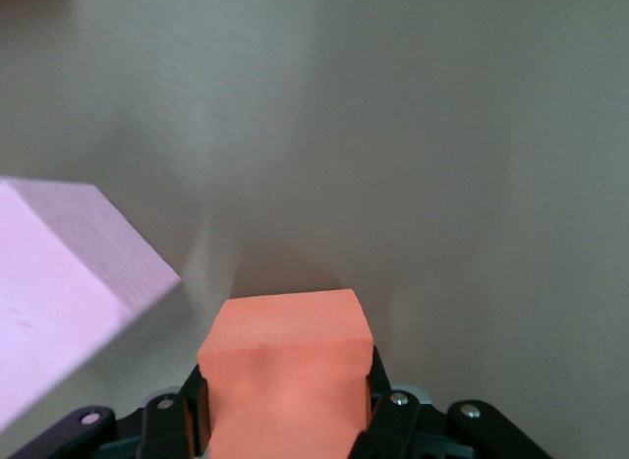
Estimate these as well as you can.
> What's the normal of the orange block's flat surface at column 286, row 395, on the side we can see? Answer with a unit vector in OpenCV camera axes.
(0.07, 0.10, -0.99)
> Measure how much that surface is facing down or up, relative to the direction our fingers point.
2° up.
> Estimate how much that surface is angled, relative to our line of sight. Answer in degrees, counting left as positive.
0
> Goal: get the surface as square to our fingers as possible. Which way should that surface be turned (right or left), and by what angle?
Turn it 4° left.
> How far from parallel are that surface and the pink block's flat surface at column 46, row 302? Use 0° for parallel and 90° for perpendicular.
1°.
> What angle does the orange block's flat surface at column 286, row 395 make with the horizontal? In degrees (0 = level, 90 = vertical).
1°.
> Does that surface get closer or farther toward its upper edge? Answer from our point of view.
Closer.
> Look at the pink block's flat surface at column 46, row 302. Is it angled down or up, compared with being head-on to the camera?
Down.
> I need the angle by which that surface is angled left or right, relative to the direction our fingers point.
4° right.
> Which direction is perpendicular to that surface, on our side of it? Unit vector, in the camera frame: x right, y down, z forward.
(0.07, 0.07, -0.99)
